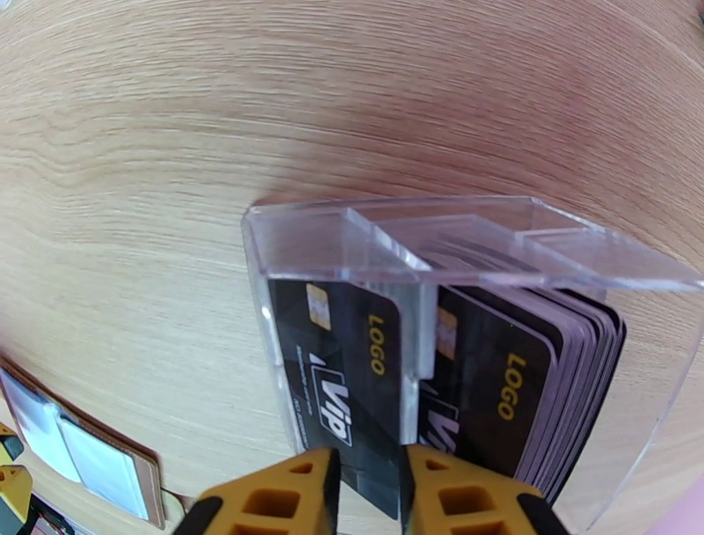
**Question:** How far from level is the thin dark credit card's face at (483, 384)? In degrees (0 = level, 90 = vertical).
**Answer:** 44 degrees

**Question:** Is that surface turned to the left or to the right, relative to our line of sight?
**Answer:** left

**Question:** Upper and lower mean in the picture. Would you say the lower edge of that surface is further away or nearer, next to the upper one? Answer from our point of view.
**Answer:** further away

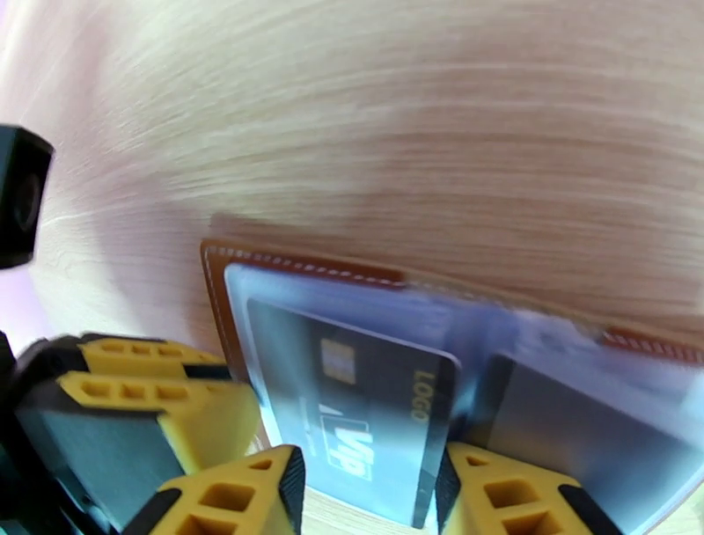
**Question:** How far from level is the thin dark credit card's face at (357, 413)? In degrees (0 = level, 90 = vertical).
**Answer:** 3 degrees

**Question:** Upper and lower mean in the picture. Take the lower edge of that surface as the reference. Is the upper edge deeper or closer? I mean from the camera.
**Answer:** closer

